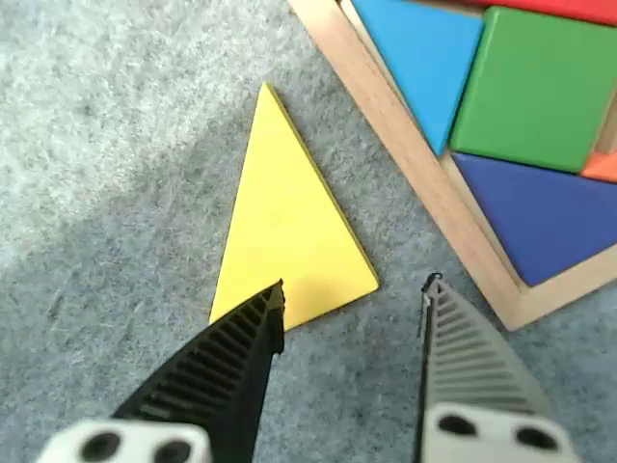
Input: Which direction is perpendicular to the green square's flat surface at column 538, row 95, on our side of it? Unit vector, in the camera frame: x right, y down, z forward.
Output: x=-0.09, y=0.35, z=-0.93
